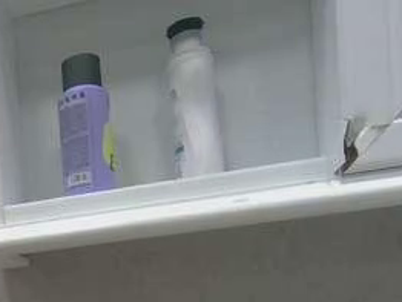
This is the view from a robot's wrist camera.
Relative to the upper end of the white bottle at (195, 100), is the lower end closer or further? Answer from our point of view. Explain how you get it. Ends: lower (205, 175); upper (184, 18)
Axis, upper to lower (right, down, forward): x=0.18, y=0.94, z=-0.28
Result: closer
